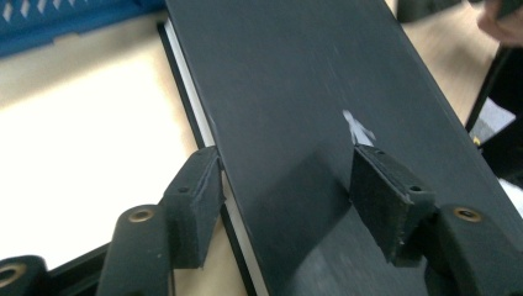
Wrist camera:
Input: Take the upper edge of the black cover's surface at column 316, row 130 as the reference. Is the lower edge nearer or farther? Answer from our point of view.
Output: Nearer.
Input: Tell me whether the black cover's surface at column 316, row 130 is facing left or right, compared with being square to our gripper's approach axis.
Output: Right.
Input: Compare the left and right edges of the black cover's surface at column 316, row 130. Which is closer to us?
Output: The left edge.
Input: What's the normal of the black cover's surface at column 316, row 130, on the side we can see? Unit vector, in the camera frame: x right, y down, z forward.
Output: x=0.25, y=-0.37, z=-0.89
